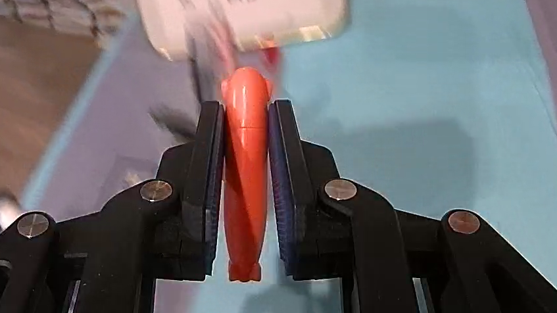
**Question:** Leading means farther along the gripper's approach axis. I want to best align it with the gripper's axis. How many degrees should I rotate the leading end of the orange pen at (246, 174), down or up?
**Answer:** turn it 59° down

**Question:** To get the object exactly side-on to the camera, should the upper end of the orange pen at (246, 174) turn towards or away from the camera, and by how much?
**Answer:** turn it 8° away from the camera

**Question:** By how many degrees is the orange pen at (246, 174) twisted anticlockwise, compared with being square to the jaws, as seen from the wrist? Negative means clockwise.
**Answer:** 0

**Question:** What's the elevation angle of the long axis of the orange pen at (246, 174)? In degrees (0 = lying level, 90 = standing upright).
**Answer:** 31°

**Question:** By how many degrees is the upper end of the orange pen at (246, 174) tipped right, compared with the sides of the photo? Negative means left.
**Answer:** 0

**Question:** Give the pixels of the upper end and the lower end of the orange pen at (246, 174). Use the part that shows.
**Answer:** (247, 67) and (245, 281)

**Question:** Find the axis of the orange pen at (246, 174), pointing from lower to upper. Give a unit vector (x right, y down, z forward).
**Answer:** (0.00, -1.00, -0.09)

